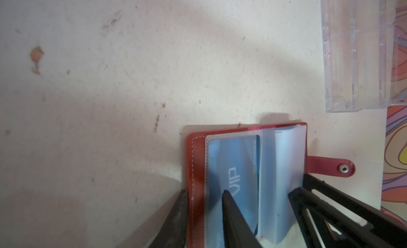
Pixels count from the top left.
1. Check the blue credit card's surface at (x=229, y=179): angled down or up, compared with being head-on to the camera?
down
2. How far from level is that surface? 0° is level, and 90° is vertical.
1 degree
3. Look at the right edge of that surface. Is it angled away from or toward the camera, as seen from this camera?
away
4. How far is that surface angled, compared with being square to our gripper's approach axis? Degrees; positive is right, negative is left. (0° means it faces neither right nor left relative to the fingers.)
32
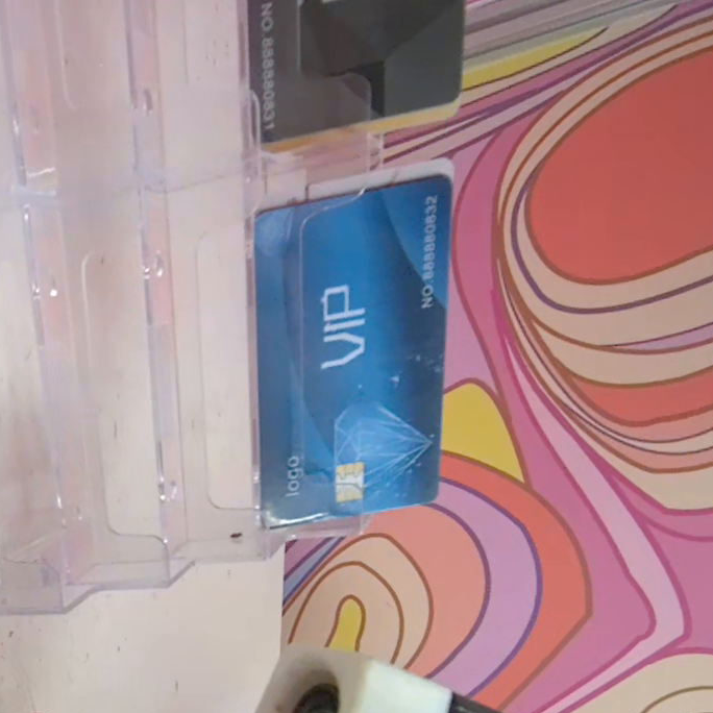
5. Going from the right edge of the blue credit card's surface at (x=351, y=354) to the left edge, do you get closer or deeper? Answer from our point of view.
closer
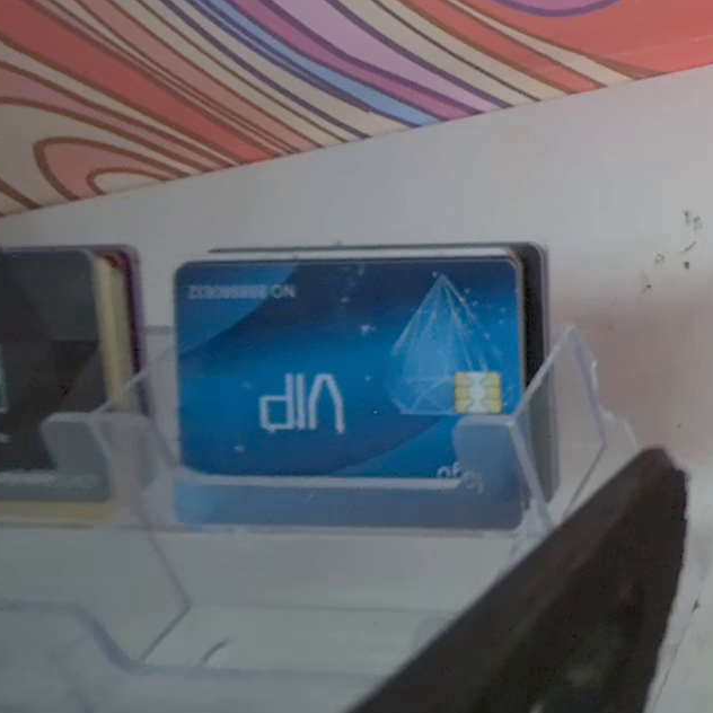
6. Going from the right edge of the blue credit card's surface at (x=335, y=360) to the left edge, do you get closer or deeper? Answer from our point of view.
deeper
